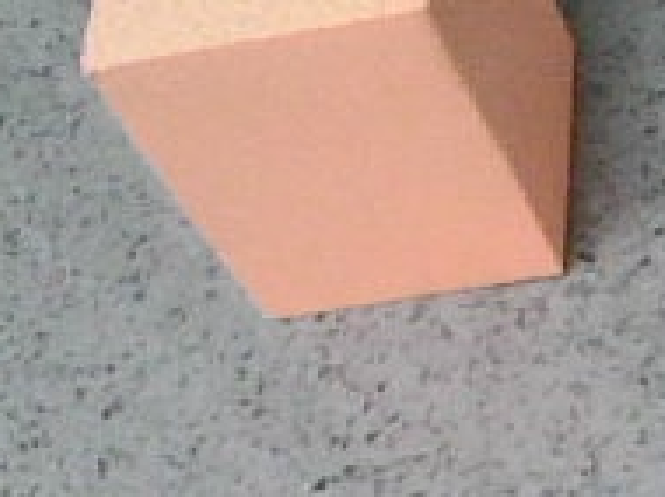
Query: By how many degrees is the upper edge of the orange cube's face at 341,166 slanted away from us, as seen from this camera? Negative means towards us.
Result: -46
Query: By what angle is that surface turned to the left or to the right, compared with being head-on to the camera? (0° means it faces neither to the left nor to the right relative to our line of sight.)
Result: To the left by 10 degrees.
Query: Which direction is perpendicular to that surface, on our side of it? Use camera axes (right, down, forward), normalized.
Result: [-0.12, 0.74, -0.66]
